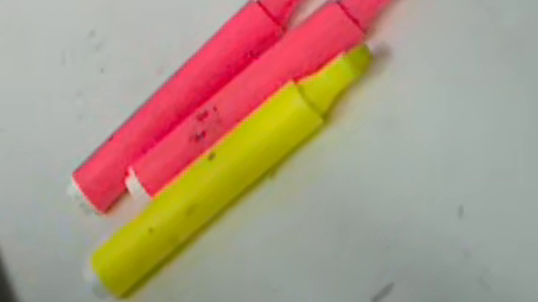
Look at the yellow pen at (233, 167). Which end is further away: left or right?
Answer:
left
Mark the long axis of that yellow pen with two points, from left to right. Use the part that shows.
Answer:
(99, 285) and (367, 49)
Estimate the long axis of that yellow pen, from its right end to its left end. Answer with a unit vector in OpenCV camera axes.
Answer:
x=-0.77, y=0.63, z=0.12
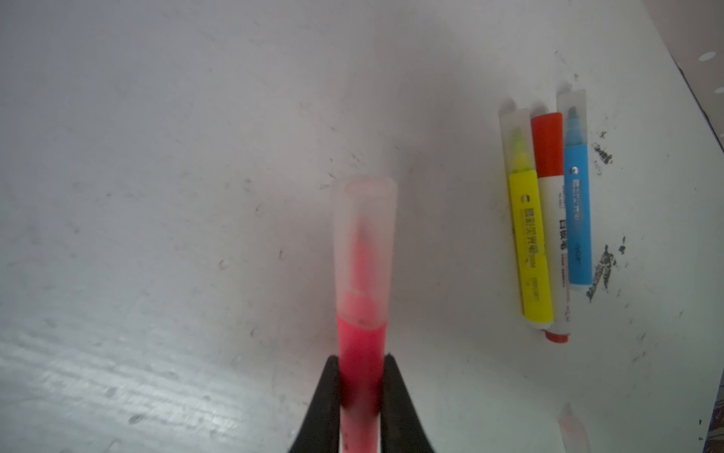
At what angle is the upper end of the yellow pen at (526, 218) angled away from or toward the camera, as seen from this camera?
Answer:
toward by 9°
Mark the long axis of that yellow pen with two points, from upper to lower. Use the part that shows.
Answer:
(513, 111) and (539, 328)
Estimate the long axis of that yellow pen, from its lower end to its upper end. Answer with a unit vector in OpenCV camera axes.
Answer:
x=-0.17, y=-0.98, z=-0.09
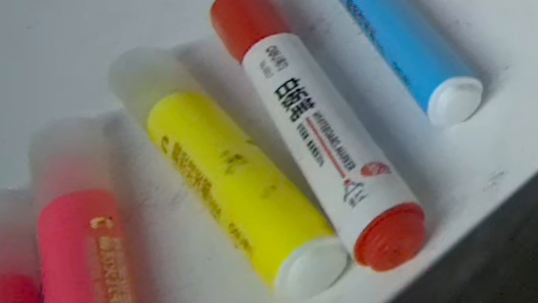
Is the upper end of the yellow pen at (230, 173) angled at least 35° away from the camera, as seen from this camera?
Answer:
yes
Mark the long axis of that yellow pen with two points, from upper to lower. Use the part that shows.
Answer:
(130, 50) and (325, 289)
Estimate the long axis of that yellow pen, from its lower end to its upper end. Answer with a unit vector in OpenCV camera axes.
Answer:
x=-0.38, y=-0.48, z=0.79
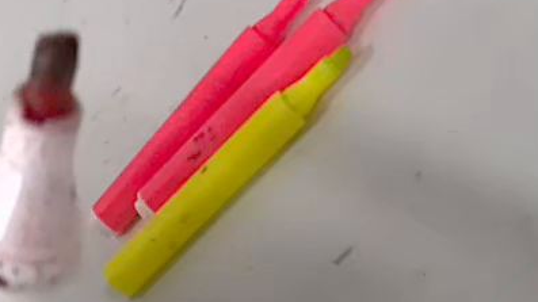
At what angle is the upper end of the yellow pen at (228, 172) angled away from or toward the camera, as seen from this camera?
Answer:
toward by 11°
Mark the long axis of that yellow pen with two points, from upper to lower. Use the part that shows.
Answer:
(350, 48) and (114, 289)
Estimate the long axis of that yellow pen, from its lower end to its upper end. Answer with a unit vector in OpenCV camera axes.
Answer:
x=0.71, y=-0.69, z=-0.15
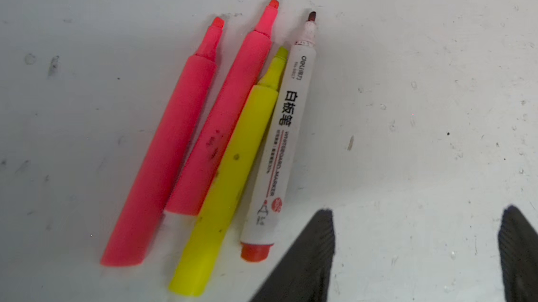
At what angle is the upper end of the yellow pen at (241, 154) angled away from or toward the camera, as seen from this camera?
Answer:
away by 2°
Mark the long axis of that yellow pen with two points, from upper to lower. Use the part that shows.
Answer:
(283, 47) and (185, 295)
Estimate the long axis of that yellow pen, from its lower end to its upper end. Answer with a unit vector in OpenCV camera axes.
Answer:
x=0.30, y=-0.95, z=0.06
